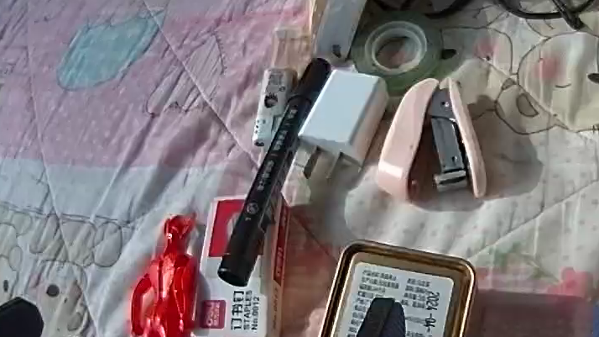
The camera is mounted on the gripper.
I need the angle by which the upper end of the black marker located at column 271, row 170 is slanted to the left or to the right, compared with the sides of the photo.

right by 21 degrees

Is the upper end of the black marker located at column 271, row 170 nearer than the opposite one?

no

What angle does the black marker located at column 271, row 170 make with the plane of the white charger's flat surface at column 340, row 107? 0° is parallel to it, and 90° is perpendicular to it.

10 degrees

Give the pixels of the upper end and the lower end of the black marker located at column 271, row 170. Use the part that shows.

column 319, row 57 and column 231, row 285

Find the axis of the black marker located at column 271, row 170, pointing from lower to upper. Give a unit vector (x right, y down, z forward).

x=0.28, y=-0.77, z=0.58

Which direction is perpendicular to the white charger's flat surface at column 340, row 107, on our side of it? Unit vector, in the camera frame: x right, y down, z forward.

x=-0.32, y=-0.49, z=-0.81

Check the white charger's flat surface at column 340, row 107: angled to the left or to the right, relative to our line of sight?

left

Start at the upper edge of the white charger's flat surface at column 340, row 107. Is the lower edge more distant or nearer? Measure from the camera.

nearer

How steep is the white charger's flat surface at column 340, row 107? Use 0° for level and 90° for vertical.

2 degrees

